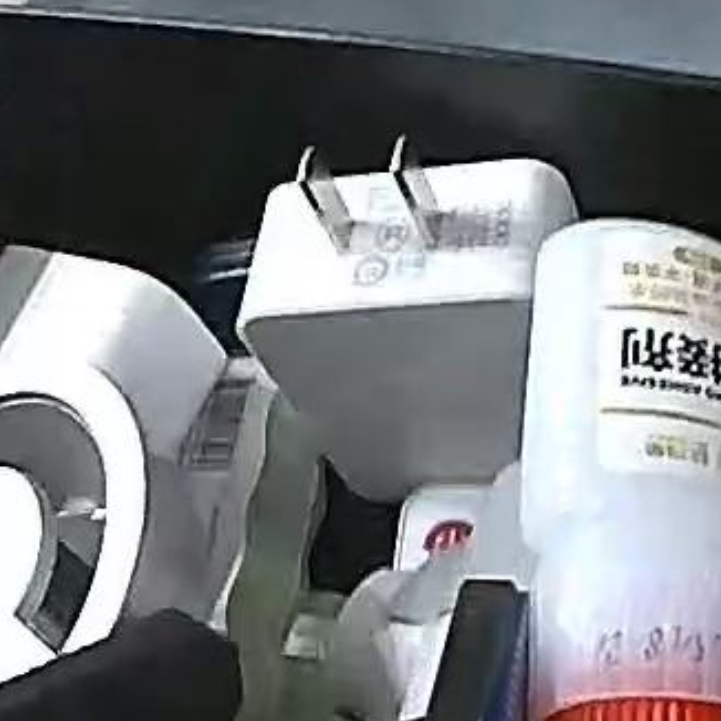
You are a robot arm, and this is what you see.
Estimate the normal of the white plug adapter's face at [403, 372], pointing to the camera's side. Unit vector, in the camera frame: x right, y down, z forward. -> [-0.29, 0.56, -0.78]
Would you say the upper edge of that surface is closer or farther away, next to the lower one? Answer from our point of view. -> closer
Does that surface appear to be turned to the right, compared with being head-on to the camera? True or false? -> false
